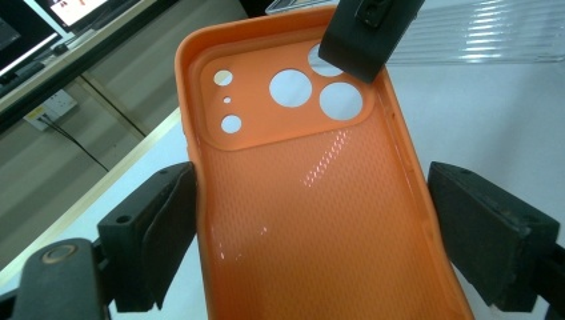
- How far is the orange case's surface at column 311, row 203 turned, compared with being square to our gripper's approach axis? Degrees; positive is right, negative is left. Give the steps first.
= Normal (right, down, forward): x=-0.01, y=-0.28, z=-0.96
Fingers: x=0.00, y=-0.32, z=0.95
Result: 0
